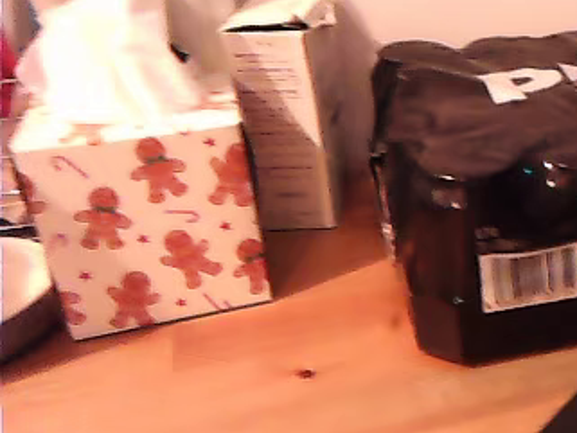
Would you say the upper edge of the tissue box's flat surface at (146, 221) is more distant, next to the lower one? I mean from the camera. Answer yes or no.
No.

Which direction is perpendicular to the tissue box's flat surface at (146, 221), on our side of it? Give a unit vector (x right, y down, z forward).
x=0.09, y=0.44, z=-0.89

